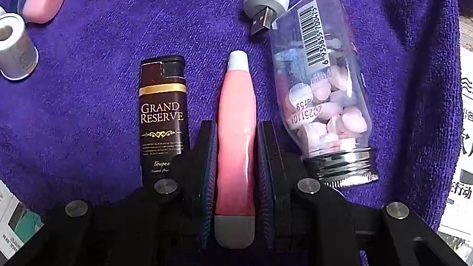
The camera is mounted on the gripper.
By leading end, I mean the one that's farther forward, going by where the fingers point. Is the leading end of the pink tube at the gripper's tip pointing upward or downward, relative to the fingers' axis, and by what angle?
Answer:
Up by 44°
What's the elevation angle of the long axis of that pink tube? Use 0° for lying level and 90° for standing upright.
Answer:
1°
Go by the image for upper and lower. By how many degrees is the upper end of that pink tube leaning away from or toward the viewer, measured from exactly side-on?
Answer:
Away by 14°
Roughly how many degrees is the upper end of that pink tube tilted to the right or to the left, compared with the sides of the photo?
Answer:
Right by 1°
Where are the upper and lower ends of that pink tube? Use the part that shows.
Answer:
(237, 50) and (233, 249)
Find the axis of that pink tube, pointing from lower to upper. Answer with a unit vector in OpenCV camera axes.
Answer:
[0.02, -0.96, 0.27]
